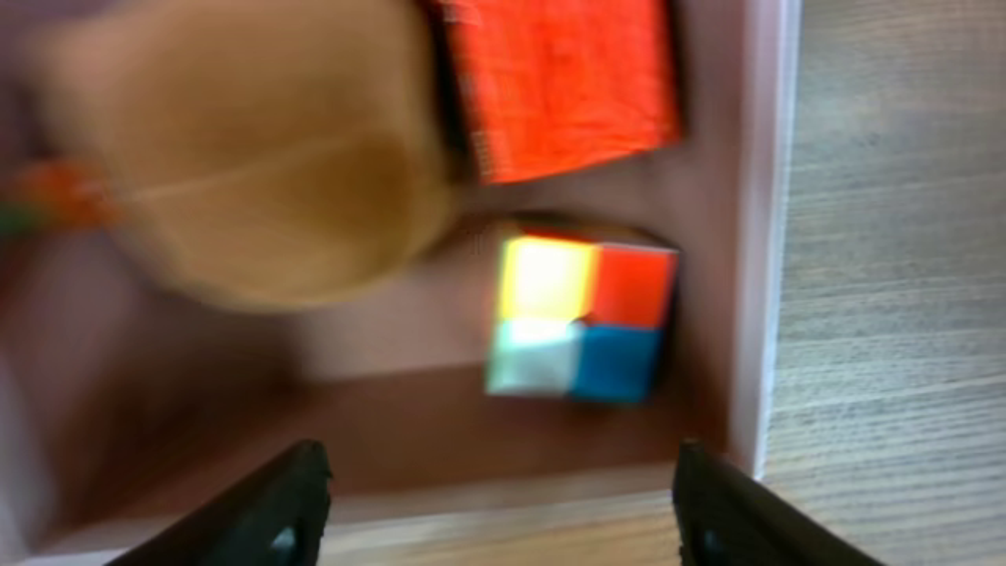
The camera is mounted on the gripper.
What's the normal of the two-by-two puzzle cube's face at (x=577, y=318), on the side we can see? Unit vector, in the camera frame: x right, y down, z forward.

(0.07, 0.23, -0.97)

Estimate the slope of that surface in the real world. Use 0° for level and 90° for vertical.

2°

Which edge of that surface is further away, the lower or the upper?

lower

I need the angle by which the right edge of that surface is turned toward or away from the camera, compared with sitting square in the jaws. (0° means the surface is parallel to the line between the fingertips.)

away by 4°

